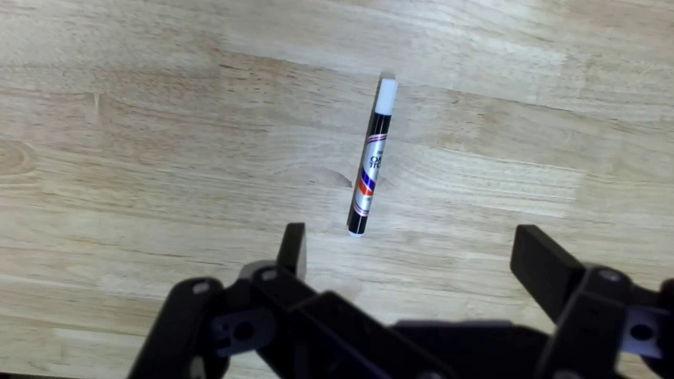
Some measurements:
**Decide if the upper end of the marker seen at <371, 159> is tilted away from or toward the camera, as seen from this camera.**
Toward.

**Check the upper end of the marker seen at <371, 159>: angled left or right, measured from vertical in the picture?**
Right.

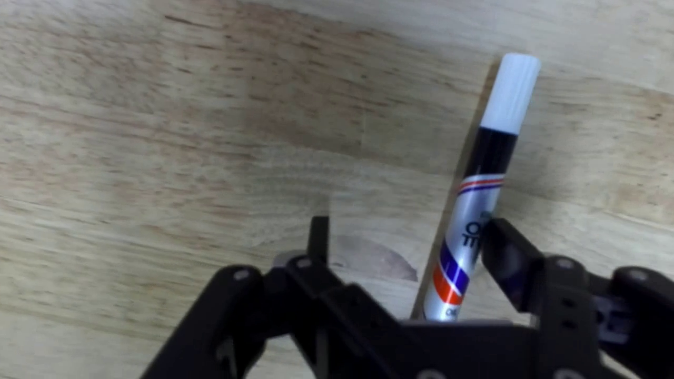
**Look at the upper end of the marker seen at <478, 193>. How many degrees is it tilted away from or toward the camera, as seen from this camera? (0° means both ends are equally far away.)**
Toward by 9°.

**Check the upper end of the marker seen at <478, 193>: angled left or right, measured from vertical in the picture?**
Right.

